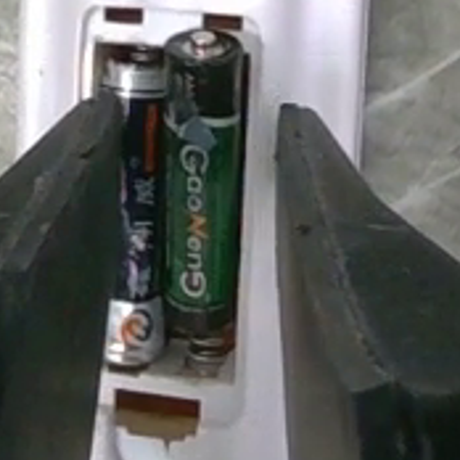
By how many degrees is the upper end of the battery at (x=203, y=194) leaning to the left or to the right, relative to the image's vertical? right by 1 degree
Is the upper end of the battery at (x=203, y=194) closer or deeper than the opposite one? closer
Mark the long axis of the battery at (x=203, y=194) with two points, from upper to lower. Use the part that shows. (x=205, y=27) and (x=200, y=368)
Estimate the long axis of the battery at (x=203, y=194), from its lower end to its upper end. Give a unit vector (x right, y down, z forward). x=0.02, y=-0.90, z=-0.43
